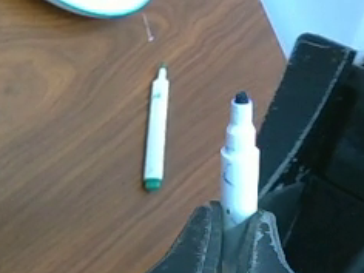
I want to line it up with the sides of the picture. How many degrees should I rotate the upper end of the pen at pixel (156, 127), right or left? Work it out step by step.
Ends: upper (162, 65); lower (151, 190)
Result: Turn it 5° left.
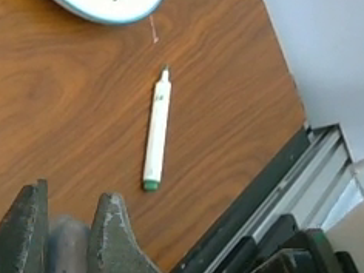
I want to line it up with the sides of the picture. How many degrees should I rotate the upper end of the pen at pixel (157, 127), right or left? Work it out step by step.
Ends: upper (165, 65); lower (150, 190)
Result: Turn it 7° left.
